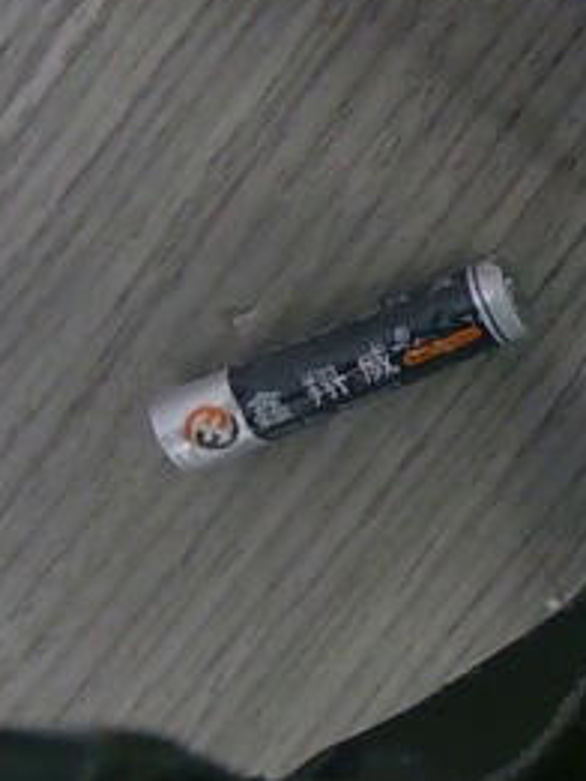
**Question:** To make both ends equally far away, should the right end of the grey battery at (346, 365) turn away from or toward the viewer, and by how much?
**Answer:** Turn it 22° away from the viewer

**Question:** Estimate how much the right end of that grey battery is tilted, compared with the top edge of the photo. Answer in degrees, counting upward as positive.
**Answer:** 22

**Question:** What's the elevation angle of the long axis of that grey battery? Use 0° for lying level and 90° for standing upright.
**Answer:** 4°

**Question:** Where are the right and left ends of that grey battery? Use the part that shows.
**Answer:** (515, 296) and (159, 442)

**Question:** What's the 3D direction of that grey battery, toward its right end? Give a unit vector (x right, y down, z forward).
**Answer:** [0.83, -0.38, -0.40]

